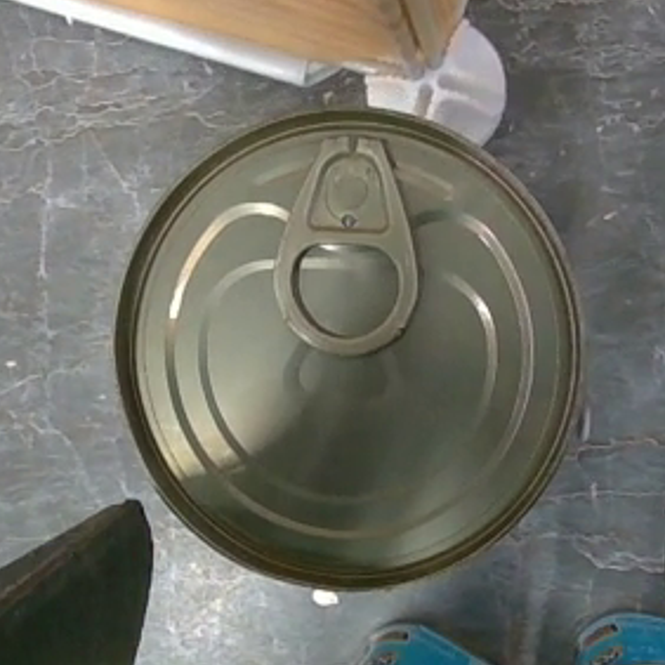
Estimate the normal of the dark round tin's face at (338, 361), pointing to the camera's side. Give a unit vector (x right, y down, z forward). [-0.22, -0.01, -0.98]
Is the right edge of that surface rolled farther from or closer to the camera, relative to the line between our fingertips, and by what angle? Closer by 8°
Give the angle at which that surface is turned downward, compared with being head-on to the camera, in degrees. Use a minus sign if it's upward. 1
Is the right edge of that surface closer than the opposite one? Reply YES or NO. YES
